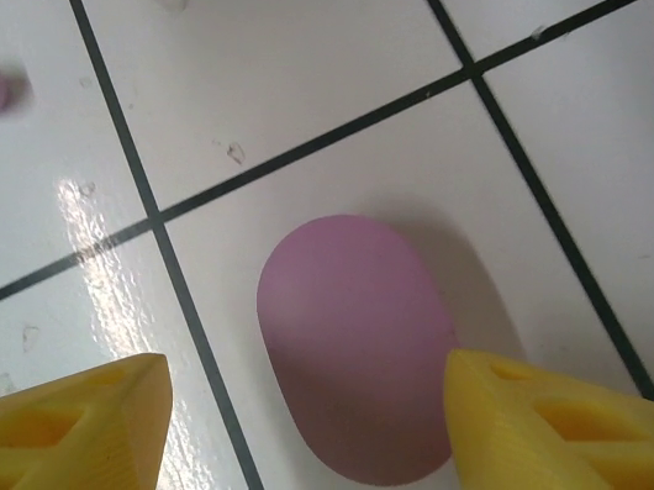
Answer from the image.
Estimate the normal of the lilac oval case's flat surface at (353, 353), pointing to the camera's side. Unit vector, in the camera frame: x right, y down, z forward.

x=-0.09, y=-0.09, z=-0.99

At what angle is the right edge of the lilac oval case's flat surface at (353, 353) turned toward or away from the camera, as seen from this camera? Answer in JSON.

{"direction": "toward", "degrees": 2}

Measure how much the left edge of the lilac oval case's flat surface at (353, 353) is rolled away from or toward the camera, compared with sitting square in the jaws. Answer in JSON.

{"direction": "away", "degrees": 7}

